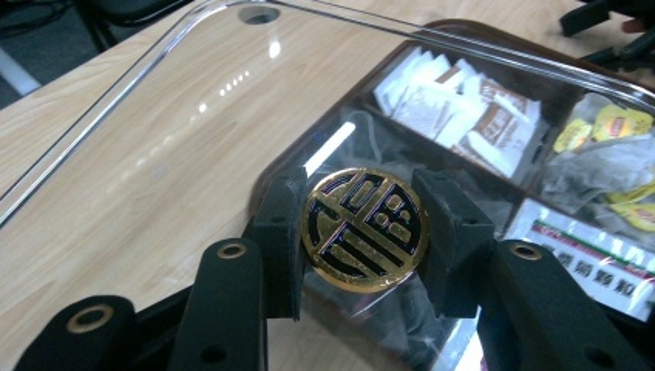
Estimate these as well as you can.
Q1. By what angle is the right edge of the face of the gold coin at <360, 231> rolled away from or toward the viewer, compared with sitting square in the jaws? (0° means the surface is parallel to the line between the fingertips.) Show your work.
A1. Normal (right, down, forward): [-0.10, -0.45, -0.89]
Line between the fingertips: [1.00, 0.01, 0.00]
Result: 6° toward the viewer

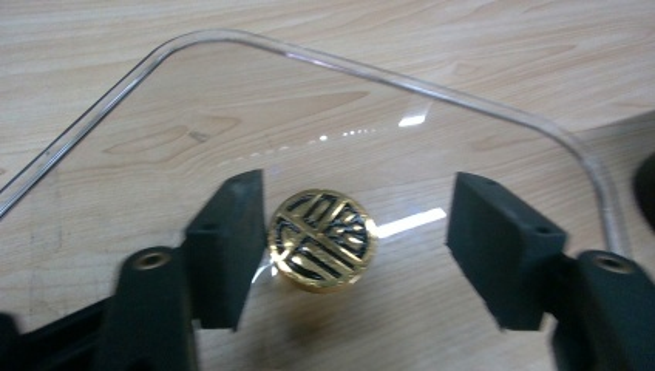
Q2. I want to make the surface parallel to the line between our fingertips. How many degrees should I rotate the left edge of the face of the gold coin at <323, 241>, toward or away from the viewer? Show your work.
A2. Normal (right, down, forward): [0.15, -0.48, -0.86]
Line between the fingertips: [1.00, 0.01, 0.00]
Result: turn it 8° away from the viewer

